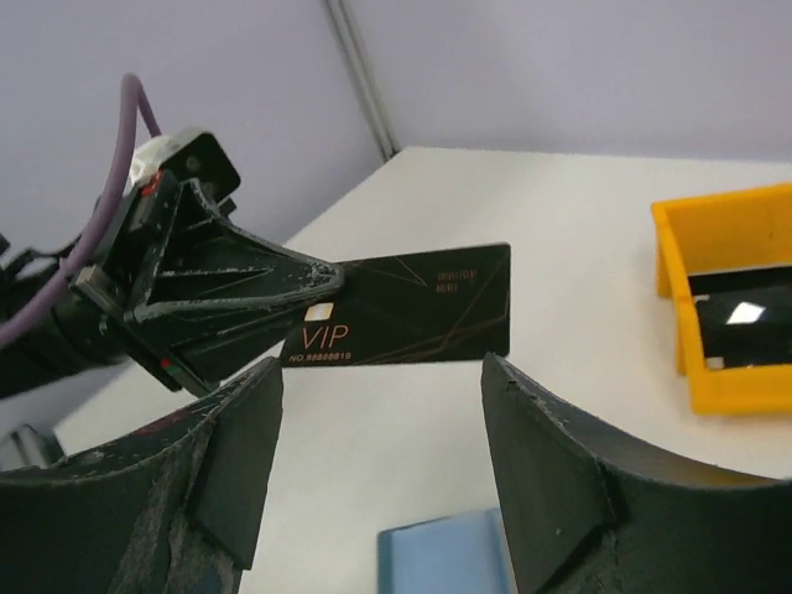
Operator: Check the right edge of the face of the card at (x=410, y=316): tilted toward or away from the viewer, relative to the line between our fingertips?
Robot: Toward
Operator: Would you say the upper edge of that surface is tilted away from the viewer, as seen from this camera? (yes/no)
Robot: Yes
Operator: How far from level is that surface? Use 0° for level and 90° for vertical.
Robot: 12 degrees
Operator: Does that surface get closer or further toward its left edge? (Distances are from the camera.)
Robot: Further
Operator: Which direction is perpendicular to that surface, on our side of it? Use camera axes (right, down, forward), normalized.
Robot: [-0.32, -0.60, -0.74]
